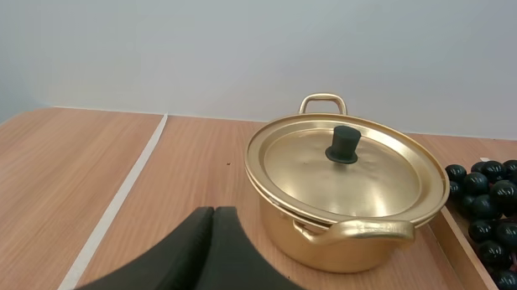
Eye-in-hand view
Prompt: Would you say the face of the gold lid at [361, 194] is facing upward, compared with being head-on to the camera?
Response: Yes.

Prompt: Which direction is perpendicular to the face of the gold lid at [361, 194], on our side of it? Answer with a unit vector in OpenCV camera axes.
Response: (0.06, -0.85, -0.52)

